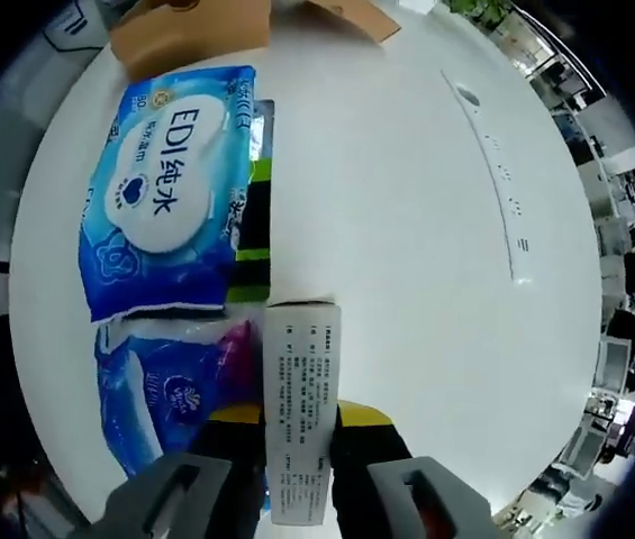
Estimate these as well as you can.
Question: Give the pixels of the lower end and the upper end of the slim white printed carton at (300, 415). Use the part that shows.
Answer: (296, 525) and (303, 300)

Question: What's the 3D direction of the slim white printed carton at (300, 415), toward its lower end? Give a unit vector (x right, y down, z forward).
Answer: (-0.01, 0.97, -0.23)

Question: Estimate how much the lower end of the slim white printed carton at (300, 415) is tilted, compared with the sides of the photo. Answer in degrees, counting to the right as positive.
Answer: -2

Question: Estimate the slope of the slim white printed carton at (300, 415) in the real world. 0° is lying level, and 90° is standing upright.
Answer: 6°.

